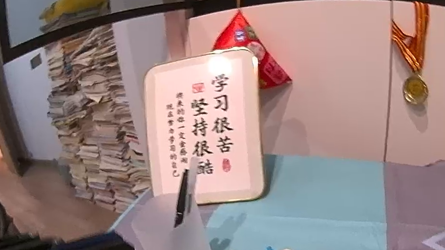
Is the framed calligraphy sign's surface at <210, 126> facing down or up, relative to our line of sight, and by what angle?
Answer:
4° up.
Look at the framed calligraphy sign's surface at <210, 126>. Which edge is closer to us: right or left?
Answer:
The right edge.
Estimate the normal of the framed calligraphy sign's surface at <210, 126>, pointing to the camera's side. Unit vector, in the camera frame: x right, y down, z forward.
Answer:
x=-0.24, y=-0.08, z=-0.97
